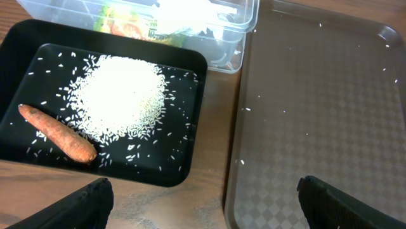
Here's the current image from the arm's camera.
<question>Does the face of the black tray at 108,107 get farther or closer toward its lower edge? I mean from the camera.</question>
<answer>closer</answer>
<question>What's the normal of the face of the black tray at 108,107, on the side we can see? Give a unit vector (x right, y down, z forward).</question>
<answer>[0.10, -0.32, -0.94]</answer>
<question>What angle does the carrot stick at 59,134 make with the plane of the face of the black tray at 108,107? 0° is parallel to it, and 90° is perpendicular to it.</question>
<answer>6°</answer>
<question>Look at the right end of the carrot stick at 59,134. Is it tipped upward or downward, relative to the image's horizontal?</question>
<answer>downward</answer>
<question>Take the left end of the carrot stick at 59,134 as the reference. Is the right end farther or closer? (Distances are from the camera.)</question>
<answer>closer</answer>
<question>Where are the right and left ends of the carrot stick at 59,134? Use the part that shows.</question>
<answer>93,159 and 20,106</answer>
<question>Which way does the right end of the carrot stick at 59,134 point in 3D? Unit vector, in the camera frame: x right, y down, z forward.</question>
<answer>[0.85, 0.50, -0.19]</answer>
